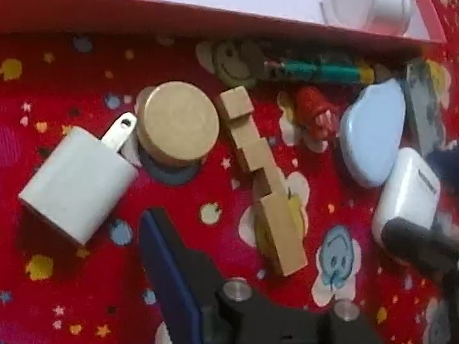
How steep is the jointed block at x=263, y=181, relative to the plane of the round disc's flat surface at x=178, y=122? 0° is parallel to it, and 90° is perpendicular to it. 0°.
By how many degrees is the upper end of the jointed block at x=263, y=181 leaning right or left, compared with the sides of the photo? 18° left.
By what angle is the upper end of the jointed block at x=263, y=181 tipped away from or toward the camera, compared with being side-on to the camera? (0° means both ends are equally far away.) 0°.
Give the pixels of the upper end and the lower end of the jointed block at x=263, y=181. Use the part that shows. x=229, y=89 and x=289, y=274
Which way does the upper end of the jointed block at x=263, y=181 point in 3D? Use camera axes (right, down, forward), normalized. x=-0.34, y=-0.94, z=0.05
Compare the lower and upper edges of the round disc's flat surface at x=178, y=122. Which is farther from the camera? Upper.
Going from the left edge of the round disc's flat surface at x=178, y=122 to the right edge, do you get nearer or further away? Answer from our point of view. Further away.
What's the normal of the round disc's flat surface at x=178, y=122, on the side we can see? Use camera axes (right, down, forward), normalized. x=0.48, y=-0.22, z=-0.85
